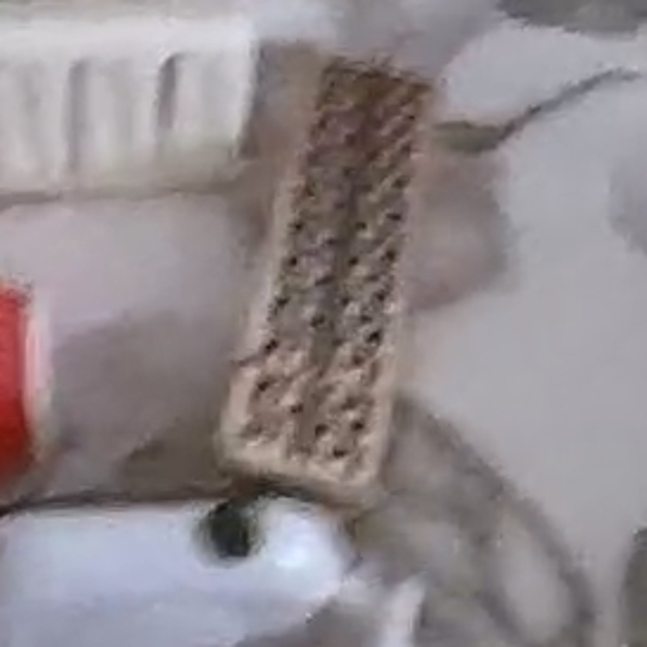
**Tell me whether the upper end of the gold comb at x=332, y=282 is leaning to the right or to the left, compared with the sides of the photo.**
right

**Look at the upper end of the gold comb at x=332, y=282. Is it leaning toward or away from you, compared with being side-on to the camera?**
away

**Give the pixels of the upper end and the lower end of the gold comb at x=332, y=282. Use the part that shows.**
x=364, y=62 and x=292, y=502

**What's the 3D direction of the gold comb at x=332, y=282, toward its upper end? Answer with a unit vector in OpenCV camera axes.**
[0.14, -0.73, 0.67]

